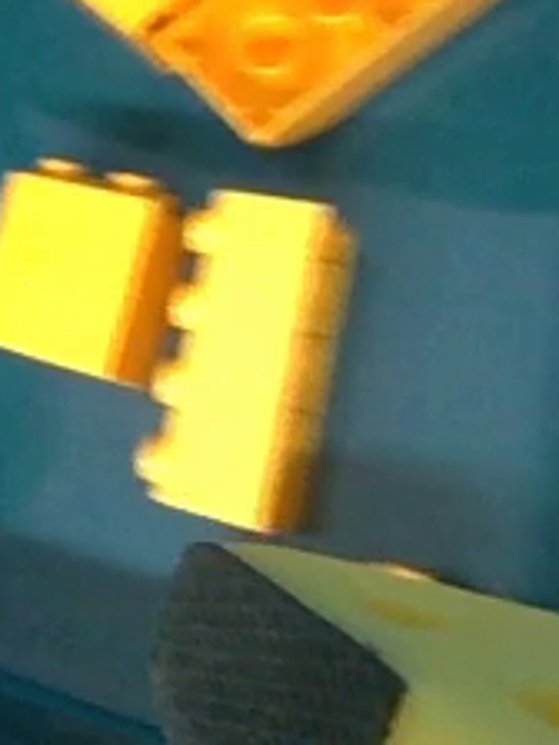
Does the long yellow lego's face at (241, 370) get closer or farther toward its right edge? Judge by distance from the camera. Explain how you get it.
Normal (right, down, forward): (-0.18, -0.10, -0.98)
Result: Closer
